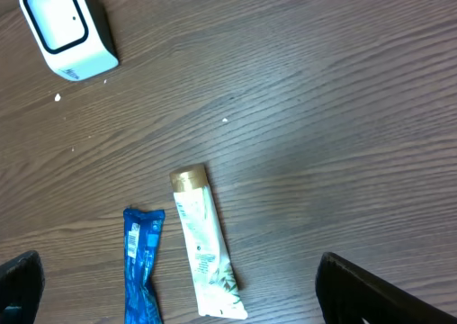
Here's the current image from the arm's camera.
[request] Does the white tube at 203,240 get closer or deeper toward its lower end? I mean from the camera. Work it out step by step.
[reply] Ends: lower 222,323; upper 187,167
Axis, upper to lower (right, down, forward): x=0.21, y=0.97, z=0.09
Result: deeper
